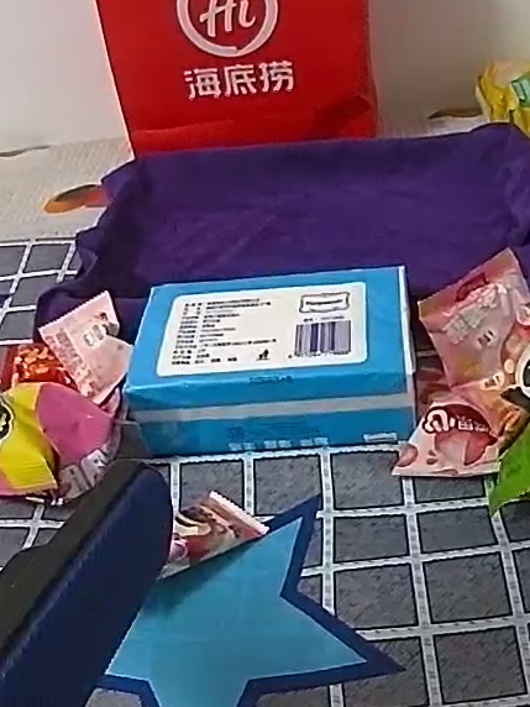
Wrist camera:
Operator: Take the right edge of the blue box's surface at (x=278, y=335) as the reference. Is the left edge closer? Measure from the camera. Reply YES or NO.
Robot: NO
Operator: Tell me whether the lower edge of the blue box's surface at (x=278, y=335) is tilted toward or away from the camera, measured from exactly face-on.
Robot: Toward.
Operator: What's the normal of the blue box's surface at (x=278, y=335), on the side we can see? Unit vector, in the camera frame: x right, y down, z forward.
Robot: (-0.19, -0.69, -0.70)
